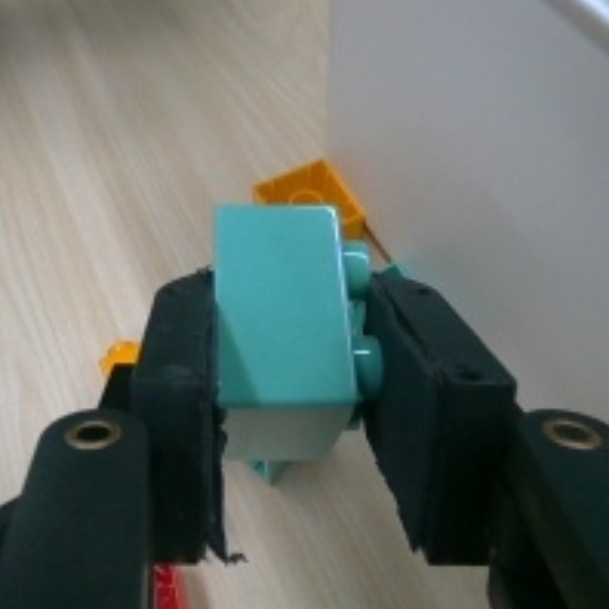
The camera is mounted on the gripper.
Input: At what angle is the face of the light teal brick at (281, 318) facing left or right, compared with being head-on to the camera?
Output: 4° right
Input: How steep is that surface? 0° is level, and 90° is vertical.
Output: 6°
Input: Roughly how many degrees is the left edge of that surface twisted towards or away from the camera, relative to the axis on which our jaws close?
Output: 1° away from the camera
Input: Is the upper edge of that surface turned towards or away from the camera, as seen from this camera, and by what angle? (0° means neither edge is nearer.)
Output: 23° away from the camera
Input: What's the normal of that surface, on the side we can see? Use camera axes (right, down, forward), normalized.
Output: [0.10, -0.41, -0.91]
